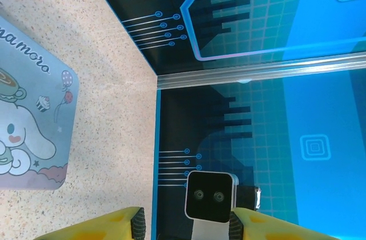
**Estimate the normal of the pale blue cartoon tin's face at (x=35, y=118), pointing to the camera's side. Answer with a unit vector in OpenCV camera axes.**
(0.97, -0.05, -0.23)

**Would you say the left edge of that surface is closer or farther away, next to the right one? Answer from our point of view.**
Closer.

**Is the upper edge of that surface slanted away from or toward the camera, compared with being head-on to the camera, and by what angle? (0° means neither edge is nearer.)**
Away by 6 deg.

